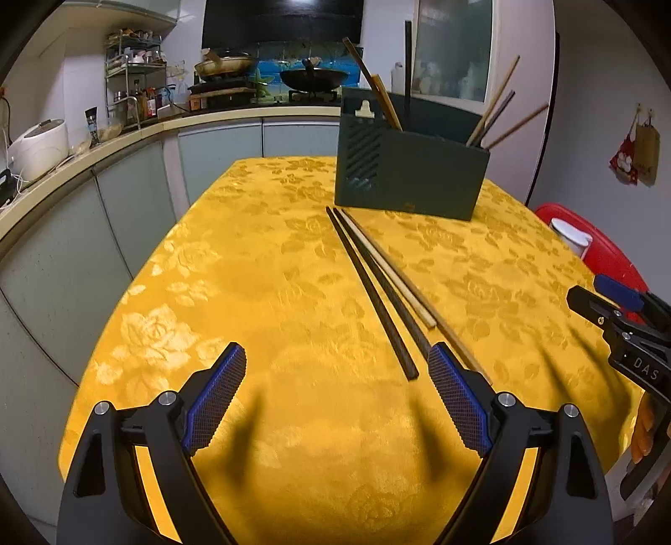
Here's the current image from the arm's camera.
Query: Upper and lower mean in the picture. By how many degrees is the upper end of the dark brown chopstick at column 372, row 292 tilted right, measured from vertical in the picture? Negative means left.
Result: -27
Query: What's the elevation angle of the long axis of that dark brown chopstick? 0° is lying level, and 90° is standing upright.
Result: 1 degree
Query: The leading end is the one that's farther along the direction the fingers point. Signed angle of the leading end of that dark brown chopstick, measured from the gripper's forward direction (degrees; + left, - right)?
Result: 15
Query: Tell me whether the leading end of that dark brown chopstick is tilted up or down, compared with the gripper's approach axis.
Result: up
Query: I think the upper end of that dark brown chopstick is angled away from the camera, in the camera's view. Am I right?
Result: yes
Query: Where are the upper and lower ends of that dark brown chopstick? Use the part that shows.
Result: column 326, row 207 and column 414, row 379
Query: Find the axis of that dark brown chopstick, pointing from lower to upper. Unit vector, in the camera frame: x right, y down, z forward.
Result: (-0.24, -0.61, 0.75)
